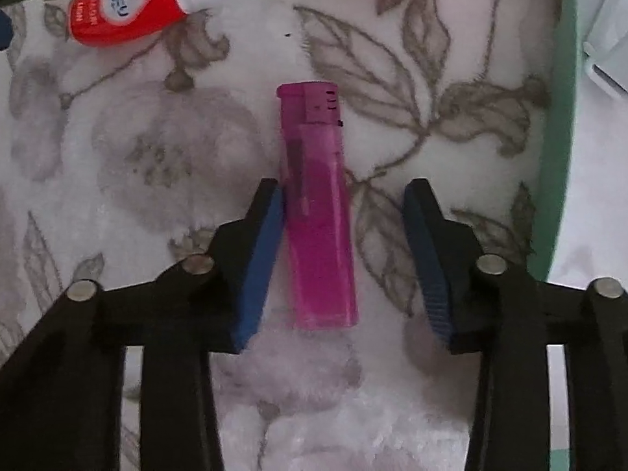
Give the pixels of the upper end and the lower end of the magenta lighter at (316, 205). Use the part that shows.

(307, 81) and (328, 328)

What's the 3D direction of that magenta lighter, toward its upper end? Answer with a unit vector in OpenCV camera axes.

x=-0.08, y=-0.97, z=-0.24

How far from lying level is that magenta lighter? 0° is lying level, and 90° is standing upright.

8°

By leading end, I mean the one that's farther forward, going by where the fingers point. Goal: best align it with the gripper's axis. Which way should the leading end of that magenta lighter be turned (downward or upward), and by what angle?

turn it 68° downward

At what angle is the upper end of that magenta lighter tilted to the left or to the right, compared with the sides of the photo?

5° to the left

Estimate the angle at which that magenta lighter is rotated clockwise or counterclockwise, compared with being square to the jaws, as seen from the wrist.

5° counterclockwise

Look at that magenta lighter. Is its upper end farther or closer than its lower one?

closer

